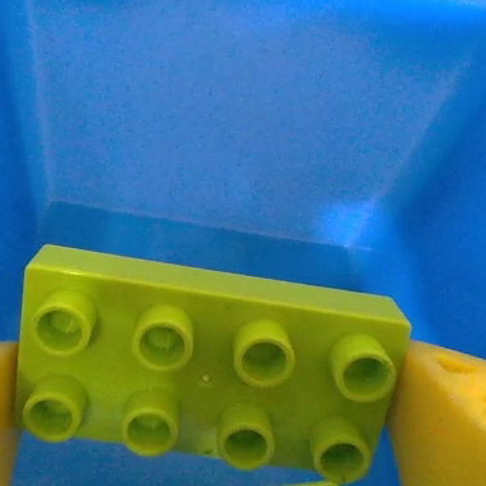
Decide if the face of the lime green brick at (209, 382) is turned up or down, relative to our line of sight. down
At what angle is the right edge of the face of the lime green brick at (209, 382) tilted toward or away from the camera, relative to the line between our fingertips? toward by 1 degree
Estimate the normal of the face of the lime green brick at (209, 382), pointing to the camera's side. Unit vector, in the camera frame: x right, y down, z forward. (0.07, 0.36, -0.93)
